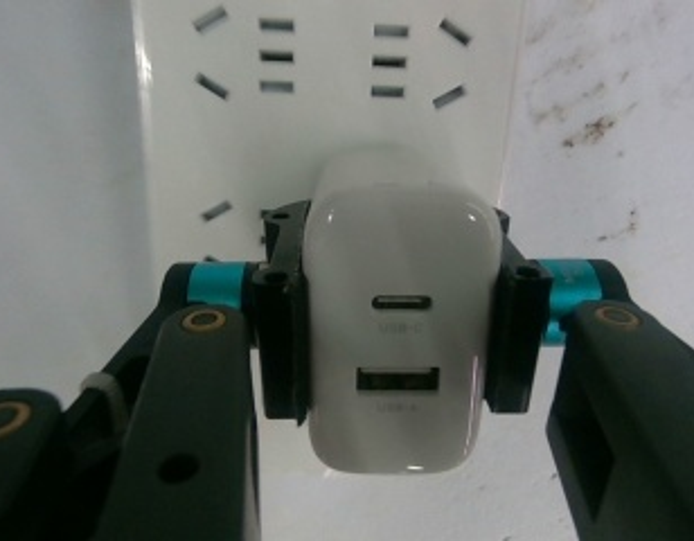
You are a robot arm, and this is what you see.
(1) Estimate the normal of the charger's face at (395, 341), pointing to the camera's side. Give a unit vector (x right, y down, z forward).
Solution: x=-0.01, y=0.31, z=-0.95
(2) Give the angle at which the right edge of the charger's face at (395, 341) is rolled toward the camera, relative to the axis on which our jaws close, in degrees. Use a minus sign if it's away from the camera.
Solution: 1
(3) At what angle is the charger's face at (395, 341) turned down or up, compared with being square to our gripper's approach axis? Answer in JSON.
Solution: {"direction": "none", "degrees": 0}
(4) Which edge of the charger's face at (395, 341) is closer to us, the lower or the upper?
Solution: upper
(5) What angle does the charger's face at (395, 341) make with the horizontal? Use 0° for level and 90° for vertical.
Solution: 4°
